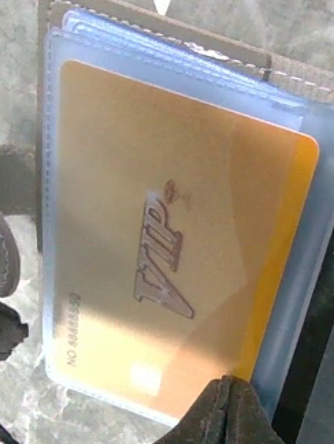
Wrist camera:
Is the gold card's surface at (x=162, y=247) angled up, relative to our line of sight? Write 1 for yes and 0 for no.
0

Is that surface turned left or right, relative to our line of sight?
Left

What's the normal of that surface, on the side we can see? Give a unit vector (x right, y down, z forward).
x=-0.40, y=0.38, z=-0.83

